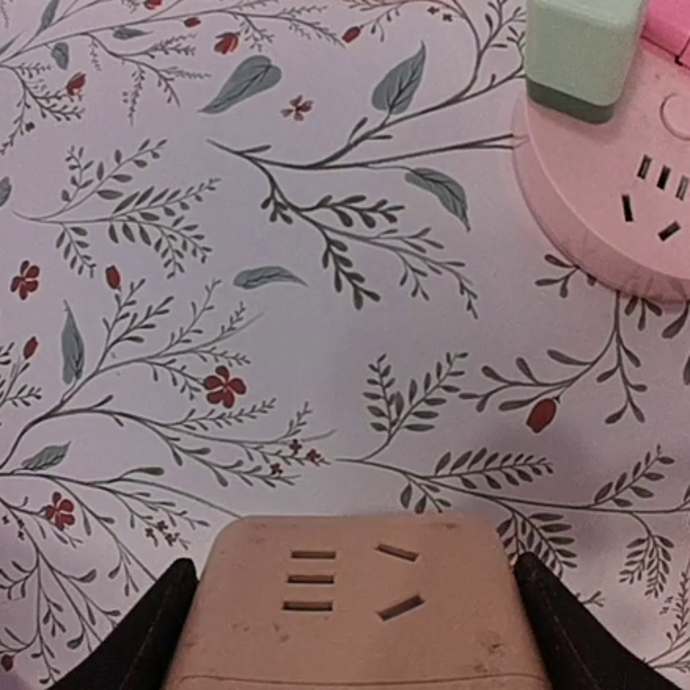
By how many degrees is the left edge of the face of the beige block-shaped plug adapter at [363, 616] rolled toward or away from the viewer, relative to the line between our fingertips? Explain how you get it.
Normal (right, down, forward): (-0.04, -0.94, -0.34)
Line between the fingertips: (1.00, -0.02, -0.01)
Result: away by 1°
